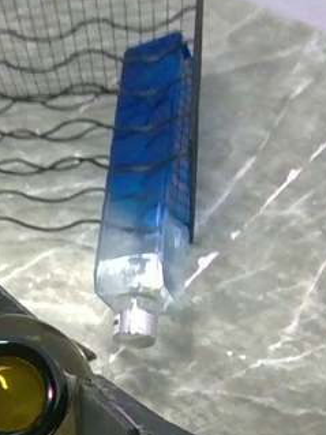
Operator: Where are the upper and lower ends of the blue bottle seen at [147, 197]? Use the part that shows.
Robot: [164, 33] and [131, 346]
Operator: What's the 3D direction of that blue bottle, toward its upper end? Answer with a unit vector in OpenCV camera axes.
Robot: (0.06, -0.87, 0.48)
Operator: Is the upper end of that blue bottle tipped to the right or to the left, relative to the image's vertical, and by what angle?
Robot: right by 6 deg
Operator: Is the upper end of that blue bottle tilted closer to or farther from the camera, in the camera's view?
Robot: farther
